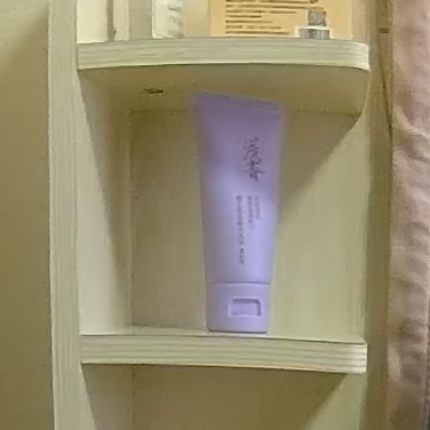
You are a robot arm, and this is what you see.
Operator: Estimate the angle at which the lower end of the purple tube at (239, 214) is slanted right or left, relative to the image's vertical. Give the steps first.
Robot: Ends: lower (238, 335); upper (240, 94)
Result: 1° left
